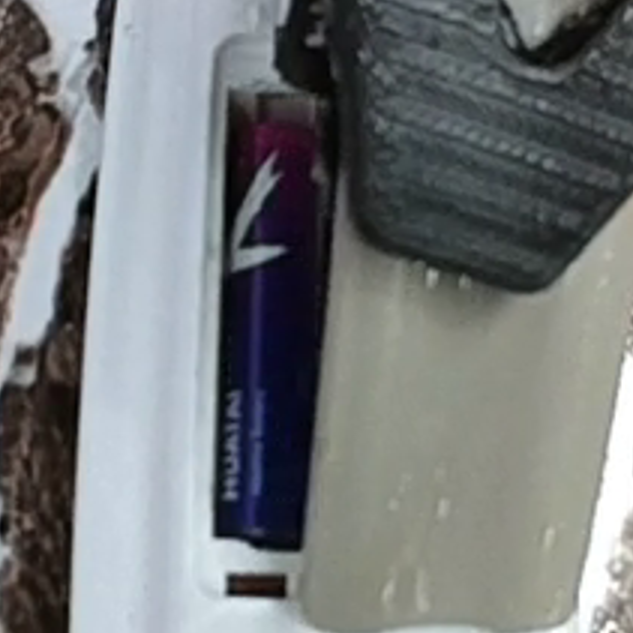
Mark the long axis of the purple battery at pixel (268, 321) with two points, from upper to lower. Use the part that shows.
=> (285, 94) and (253, 548)
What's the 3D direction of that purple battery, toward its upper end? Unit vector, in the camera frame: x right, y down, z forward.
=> (0.05, -0.93, 0.37)
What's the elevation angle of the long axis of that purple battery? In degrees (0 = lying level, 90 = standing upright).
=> 1°
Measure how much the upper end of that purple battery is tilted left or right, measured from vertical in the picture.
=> right by 4°
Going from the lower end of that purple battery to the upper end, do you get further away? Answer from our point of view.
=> yes
